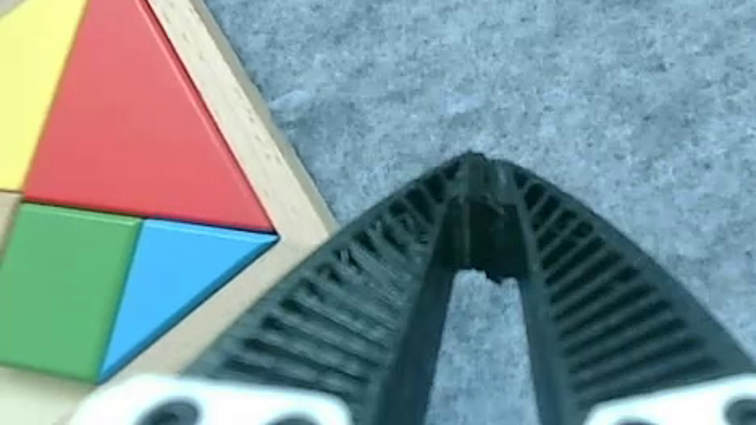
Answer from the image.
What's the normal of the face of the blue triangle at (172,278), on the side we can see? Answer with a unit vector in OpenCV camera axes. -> [-0.40, -0.12, -0.91]
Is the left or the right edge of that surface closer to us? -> the right edge
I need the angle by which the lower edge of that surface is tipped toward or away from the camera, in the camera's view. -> toward the camera by 5 degrees
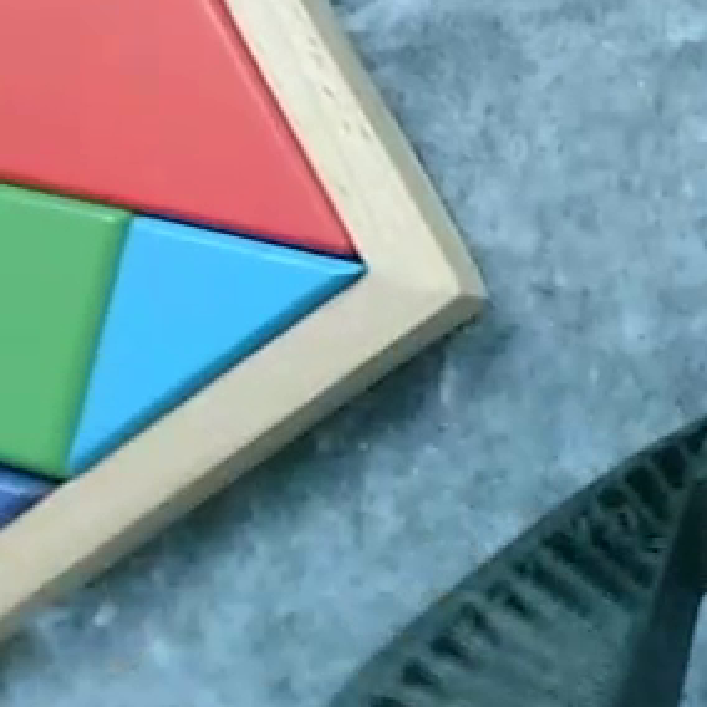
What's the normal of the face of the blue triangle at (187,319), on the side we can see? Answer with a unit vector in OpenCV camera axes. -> [-0.54, -0.04, -0.84]
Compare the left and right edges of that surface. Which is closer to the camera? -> the right edge
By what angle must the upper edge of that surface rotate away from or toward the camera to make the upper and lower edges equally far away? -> turn it toward the camera by 5 degrees
